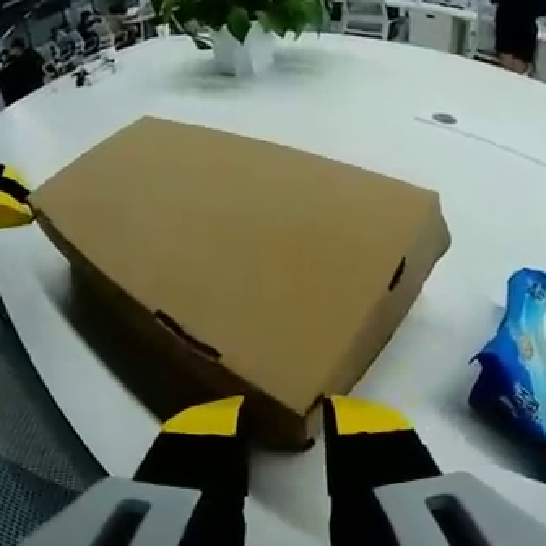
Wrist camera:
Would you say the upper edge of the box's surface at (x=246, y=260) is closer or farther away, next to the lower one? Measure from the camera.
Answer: farther away
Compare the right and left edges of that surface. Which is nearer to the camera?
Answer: right
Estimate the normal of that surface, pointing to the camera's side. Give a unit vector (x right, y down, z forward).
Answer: x=-0.13, y=-0.63, z=-0.77
